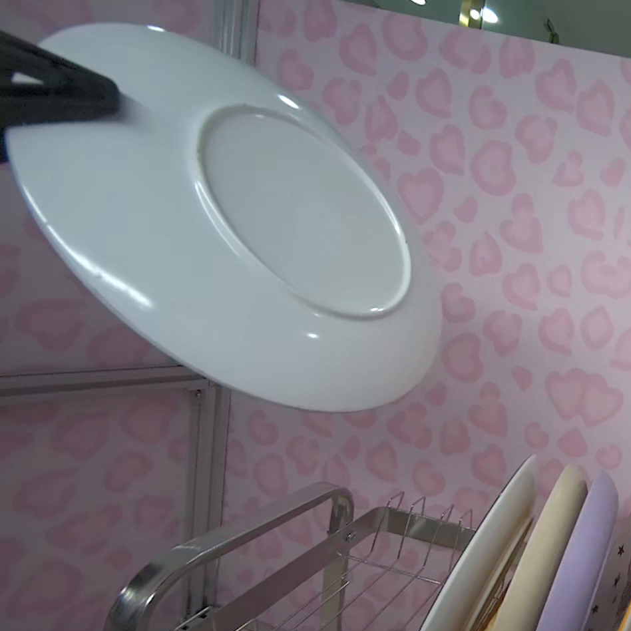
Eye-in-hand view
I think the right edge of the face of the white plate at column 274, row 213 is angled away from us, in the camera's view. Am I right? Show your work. Normal (right, down, forward): x=0.47, y=-0.43, z=-0.77
Result: yep
